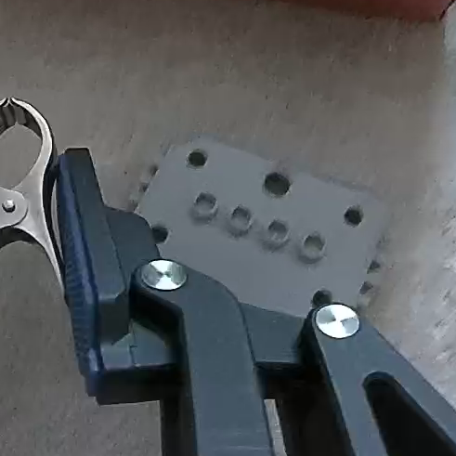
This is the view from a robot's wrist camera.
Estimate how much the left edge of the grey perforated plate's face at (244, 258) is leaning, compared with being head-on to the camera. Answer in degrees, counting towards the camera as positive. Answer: 4
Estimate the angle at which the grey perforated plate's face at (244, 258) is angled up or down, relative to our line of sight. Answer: 17° up
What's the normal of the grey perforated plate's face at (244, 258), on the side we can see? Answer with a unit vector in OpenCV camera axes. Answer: (0.04, -0.34, -0.94)
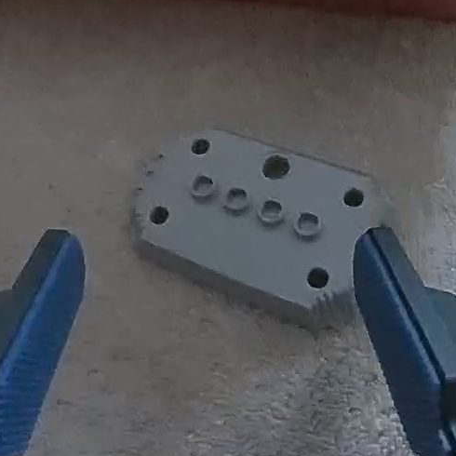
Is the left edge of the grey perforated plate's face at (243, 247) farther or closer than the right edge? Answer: farther
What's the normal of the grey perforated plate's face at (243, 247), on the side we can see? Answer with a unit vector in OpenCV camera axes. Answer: (-0.17, -0.44, -0.88)
